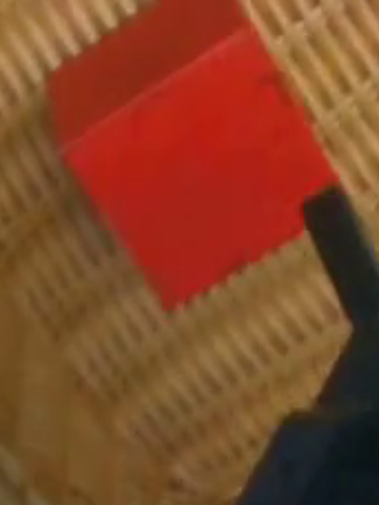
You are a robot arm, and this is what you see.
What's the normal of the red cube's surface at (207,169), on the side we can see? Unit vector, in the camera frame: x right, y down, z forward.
[0.07, 0.43, -0.90]
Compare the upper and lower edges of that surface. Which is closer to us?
Upper
